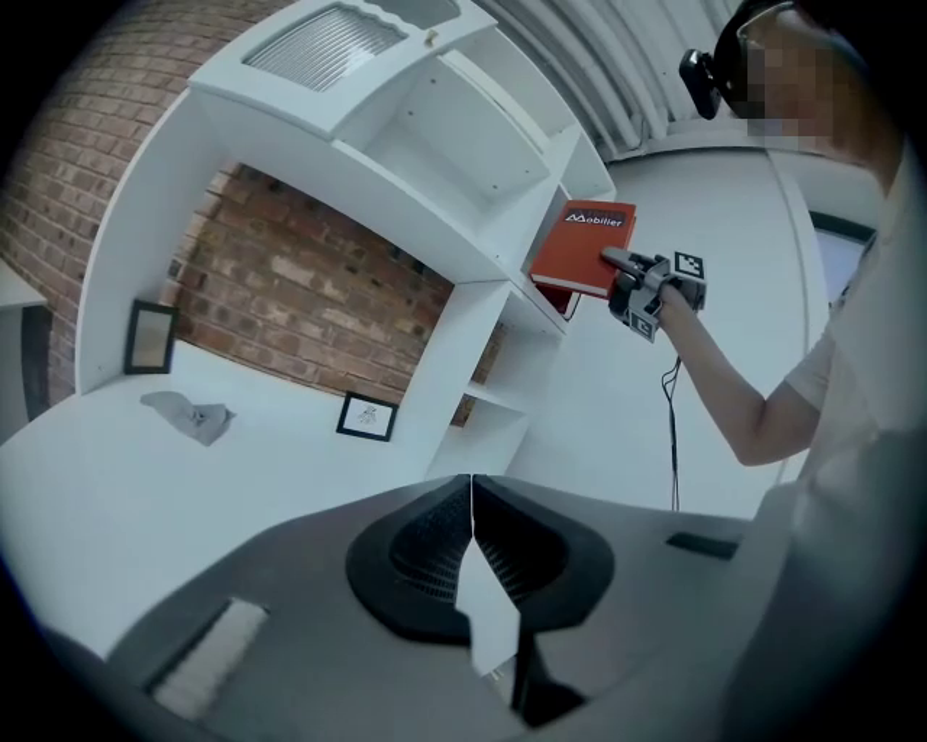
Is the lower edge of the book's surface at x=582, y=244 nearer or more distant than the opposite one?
Nearer.
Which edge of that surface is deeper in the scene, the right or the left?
Left.
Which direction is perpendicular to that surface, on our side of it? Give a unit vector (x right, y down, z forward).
x=-0.57, y=-0.28, z=-0.77
